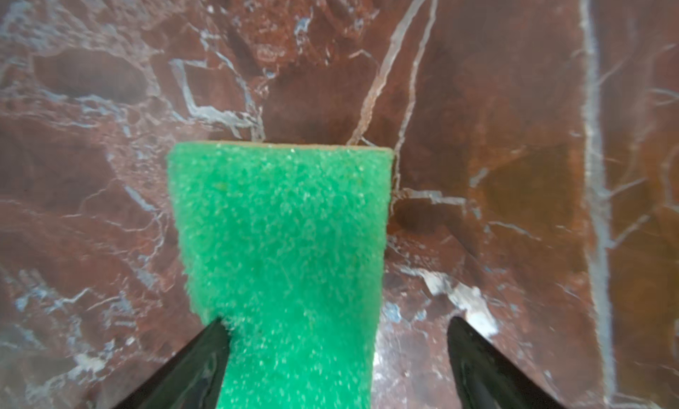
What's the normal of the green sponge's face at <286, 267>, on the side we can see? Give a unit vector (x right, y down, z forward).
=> (0.01, 0.29, -0.96)
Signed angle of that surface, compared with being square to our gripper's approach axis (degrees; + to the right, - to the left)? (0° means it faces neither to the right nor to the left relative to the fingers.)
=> -1
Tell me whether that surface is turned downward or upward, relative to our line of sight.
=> down
